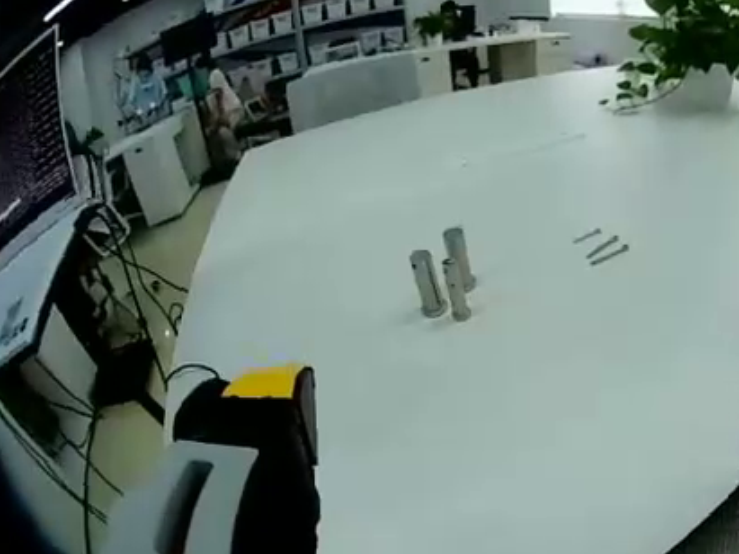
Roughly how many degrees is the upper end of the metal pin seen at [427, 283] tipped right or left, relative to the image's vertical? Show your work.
Ends: upper [418, 250]; lower [436, 316]
Result: left by 15°
